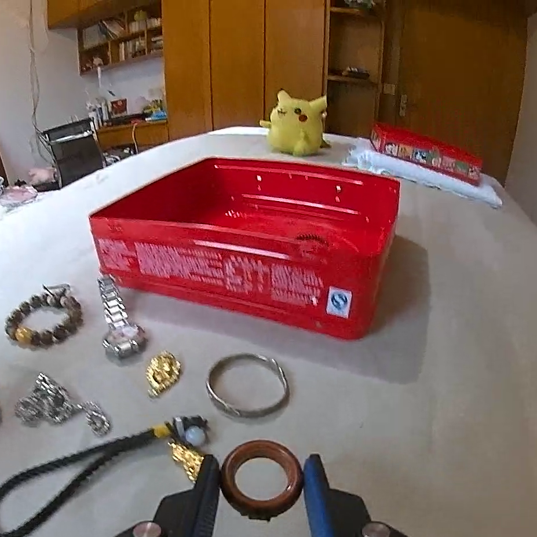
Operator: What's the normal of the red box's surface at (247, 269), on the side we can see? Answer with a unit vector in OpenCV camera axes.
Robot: x=-0.36, y=0.43, z=-0.83
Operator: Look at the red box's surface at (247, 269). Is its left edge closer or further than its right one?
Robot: Further
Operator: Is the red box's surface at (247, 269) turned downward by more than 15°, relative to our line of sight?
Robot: Yep
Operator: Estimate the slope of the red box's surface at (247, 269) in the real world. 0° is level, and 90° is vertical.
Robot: 88°
